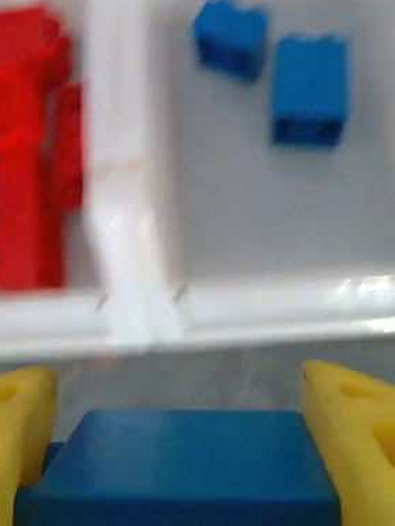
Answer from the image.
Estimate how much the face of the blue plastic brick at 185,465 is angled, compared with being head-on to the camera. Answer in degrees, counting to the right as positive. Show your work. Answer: Normal (right, down, forward): x=-0.01, y=-0.99, z=-0.14
Result: -1
